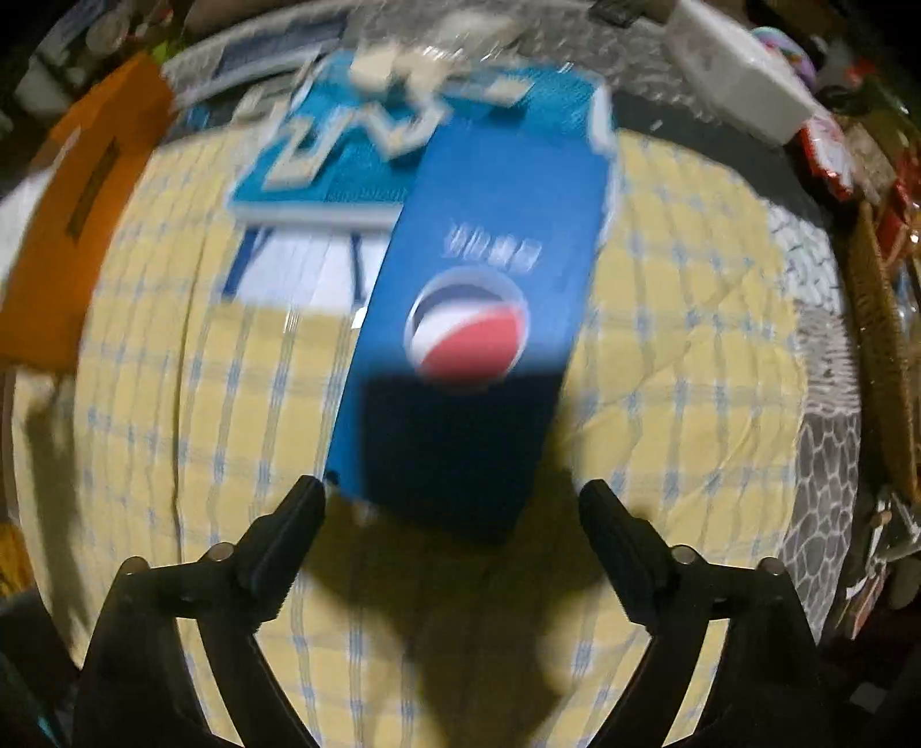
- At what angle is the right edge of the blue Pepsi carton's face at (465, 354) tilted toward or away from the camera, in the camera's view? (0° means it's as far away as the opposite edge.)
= 5 deg toward the camera
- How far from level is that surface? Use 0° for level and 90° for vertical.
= 12 deg
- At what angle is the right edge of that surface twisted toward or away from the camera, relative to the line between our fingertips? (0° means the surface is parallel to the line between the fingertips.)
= 8 deg toward the camera
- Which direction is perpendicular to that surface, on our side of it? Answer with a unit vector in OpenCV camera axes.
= (-0.11, -0.02, -0.99)
